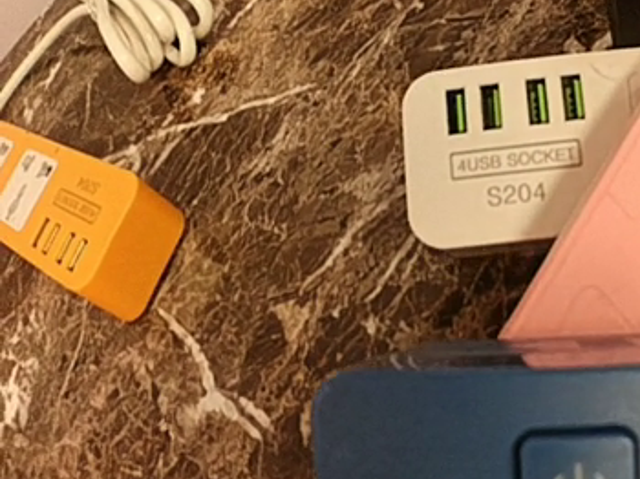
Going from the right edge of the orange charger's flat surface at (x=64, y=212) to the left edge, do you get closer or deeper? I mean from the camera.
deeper
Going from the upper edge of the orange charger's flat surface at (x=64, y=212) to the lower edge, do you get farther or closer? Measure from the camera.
closer
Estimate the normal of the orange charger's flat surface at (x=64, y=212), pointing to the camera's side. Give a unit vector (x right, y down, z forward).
(-0.44, -0.41, -0.80)
